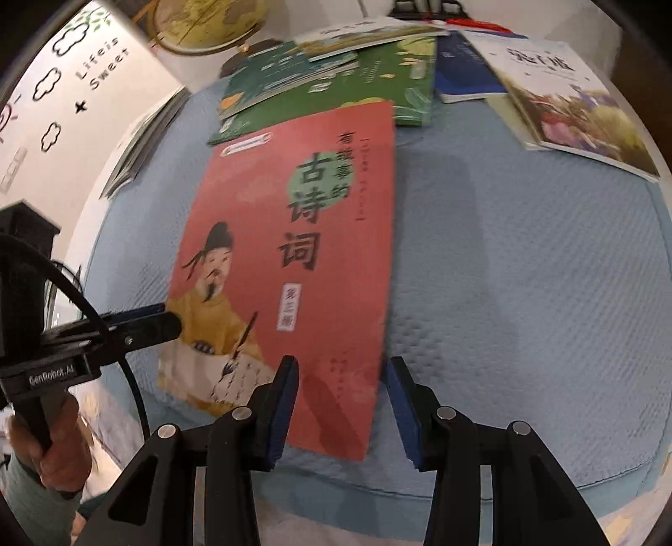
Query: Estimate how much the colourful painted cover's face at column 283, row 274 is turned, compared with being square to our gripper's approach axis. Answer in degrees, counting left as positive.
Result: 20
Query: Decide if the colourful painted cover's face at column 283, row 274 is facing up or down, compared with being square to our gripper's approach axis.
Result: up
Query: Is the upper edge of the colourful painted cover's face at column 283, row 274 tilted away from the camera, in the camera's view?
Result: yes
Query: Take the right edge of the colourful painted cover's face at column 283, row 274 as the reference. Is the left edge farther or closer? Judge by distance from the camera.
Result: farther
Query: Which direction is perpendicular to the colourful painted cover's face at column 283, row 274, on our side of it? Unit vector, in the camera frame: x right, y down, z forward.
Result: (-0.31, -0.27, -0.91)
